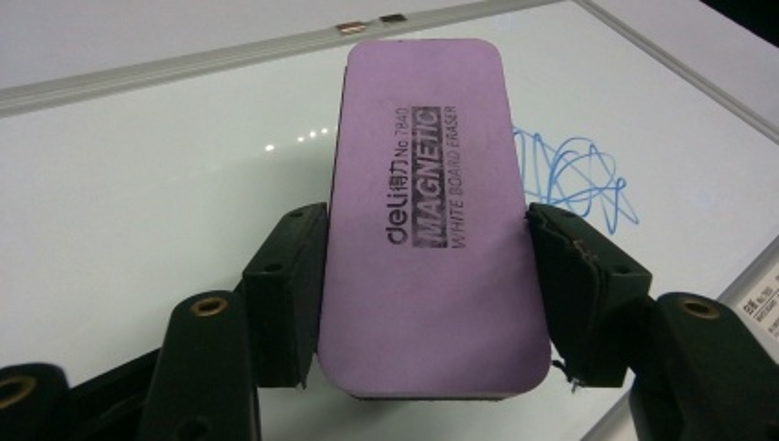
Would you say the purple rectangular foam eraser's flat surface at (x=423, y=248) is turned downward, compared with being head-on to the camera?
No.
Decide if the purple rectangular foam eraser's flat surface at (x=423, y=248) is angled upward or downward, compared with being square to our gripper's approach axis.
Up.
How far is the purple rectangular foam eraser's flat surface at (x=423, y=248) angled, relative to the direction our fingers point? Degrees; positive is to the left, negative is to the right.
0
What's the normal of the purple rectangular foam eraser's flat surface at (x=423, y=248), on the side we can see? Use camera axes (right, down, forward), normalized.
x=0.01, y=-0.43, z=-0.90
